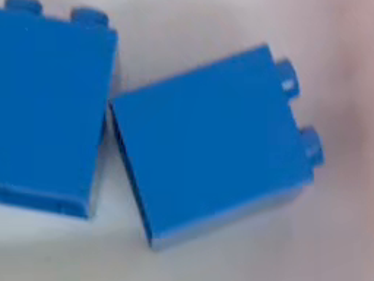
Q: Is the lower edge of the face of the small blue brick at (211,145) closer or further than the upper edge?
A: Closer.
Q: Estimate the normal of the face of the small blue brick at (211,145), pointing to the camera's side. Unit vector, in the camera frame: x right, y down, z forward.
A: [0.05, -0.19, -0.98]
